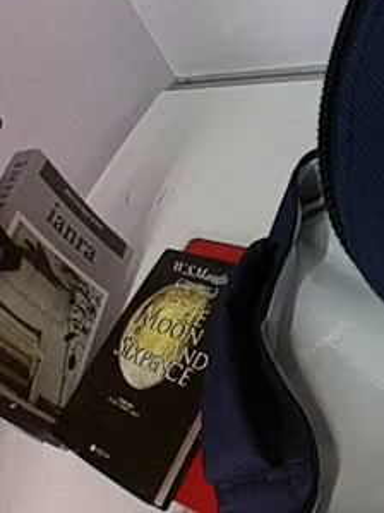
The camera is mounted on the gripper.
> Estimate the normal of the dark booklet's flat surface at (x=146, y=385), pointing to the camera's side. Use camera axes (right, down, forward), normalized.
(-0.52, -0.62, -0.59)
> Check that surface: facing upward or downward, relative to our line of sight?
Upward
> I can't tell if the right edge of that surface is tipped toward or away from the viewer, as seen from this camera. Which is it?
Toward the viewer
